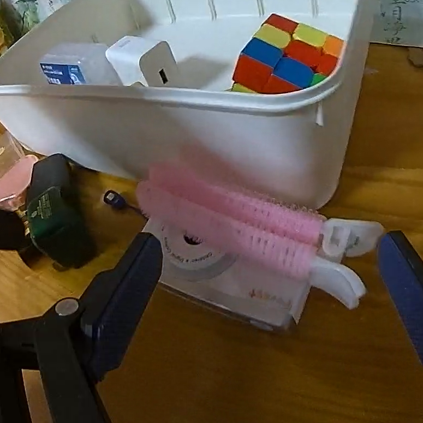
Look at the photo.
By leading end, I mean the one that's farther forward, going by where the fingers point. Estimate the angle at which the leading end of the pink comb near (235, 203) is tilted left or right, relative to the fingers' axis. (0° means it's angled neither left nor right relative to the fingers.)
68° left

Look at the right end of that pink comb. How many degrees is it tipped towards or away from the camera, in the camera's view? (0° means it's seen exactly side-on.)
22° towards

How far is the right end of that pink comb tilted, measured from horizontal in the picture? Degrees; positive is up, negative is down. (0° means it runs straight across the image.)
-21

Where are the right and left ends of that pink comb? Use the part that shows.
(321, 235) and (150, 167)

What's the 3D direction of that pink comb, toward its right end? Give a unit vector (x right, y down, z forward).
x=0.84, y=0.35, z=-0.41

